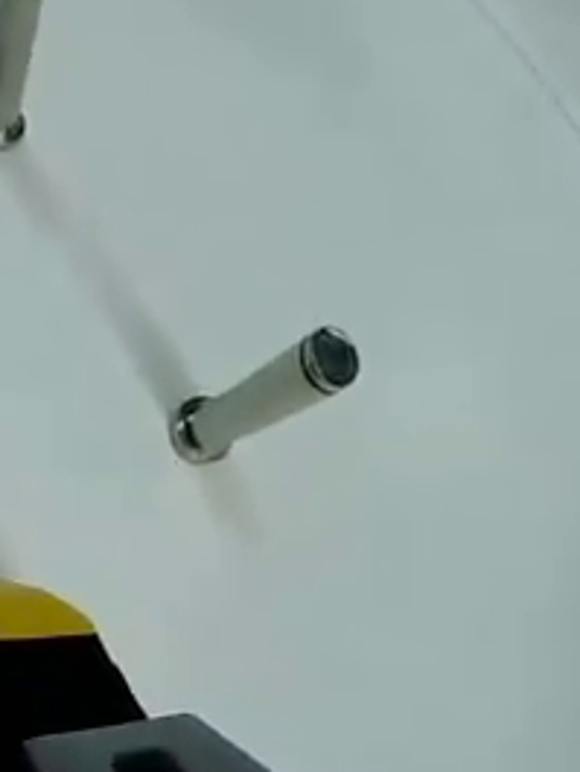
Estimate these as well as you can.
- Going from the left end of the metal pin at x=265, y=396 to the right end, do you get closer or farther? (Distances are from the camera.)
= closer
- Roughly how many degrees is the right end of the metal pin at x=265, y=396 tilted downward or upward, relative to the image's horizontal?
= 29° upward
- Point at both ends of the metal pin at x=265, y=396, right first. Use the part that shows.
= x=353, y=344 and x=174, y=445
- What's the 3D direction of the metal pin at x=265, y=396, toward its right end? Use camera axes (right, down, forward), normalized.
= x=0.56, y=-0.29, z=-0.78
